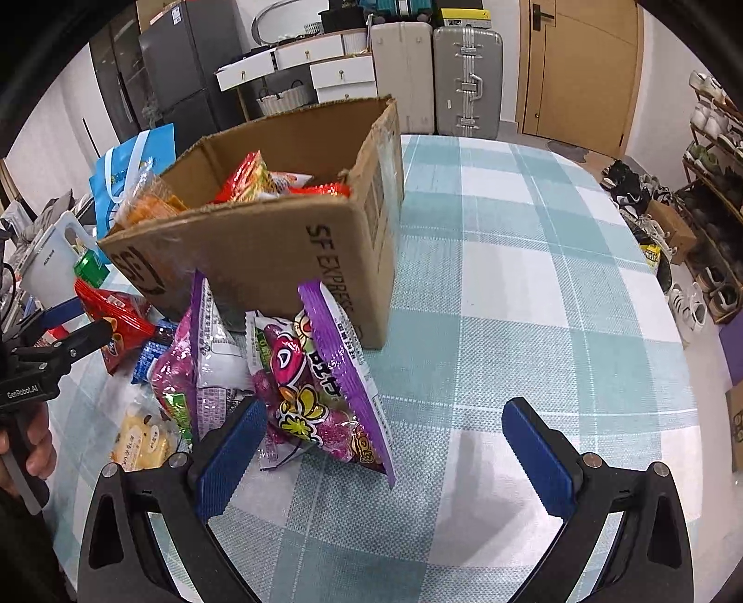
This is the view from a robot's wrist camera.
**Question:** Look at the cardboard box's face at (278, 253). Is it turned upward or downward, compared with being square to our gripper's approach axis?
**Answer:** down

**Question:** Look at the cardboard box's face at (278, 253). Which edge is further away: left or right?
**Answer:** left

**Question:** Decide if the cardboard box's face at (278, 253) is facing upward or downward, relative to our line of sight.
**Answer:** down

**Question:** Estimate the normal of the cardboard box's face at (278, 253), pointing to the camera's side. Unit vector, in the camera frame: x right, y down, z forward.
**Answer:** x=-0.18, y=0.80, z=-0.58

